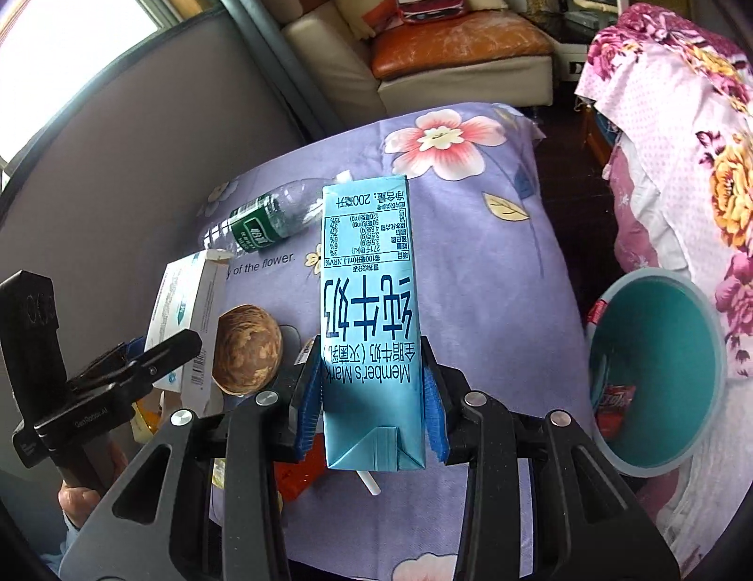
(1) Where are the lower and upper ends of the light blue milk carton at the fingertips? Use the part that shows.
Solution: (375, 472) and (361, 176)
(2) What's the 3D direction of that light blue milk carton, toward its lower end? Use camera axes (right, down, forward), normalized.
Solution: (0.05, 0.97, -0.22)
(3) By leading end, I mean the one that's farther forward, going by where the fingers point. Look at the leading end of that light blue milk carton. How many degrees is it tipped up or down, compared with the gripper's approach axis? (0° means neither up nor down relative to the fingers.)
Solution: up by 59°
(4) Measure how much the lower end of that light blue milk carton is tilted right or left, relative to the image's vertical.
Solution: right by 3°
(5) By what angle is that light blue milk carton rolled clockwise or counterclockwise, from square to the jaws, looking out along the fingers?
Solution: counterclockwise by 3°
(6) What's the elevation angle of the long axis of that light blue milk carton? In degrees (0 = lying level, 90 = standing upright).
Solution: 13°
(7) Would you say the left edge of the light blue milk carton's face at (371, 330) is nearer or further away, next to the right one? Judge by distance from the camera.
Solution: further away
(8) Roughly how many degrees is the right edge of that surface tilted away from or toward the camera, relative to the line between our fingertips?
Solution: toward the camera by 10°
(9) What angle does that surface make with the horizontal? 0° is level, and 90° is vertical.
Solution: 17°
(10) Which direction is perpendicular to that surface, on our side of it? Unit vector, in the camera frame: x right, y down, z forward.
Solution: (-0.16, -0.21, -0.96)
